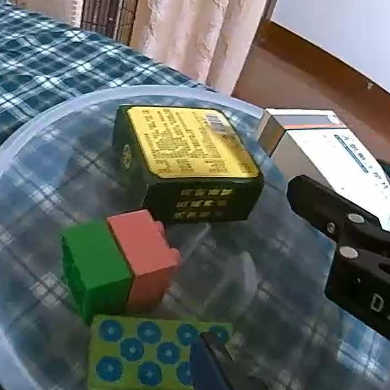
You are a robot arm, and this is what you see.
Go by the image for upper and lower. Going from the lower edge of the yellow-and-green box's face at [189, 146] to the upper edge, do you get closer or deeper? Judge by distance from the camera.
Deeper
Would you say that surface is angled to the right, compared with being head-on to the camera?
Yes
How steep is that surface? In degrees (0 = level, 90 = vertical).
3°
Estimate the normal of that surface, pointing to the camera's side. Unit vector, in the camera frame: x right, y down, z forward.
[0.35, -0.66, -0.67]
